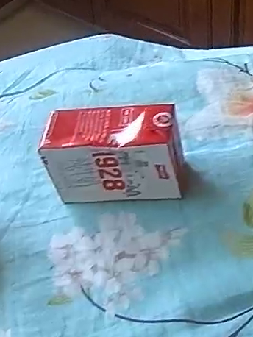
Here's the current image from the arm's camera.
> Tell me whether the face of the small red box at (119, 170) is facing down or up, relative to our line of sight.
down
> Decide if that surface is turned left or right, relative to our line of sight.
left
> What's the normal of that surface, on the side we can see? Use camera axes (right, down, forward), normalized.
(-0.19, 0.68, -0.70)
